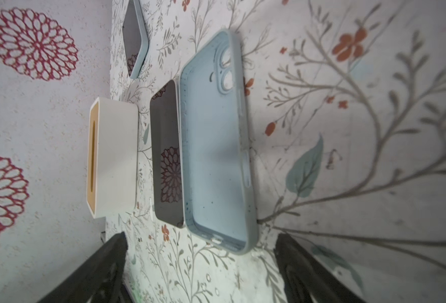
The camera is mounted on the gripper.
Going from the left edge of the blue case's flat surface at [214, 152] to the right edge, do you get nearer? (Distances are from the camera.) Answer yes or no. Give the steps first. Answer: Normal (right, down, forward): (-0.69, -0.01, -0.72)
Result: yes
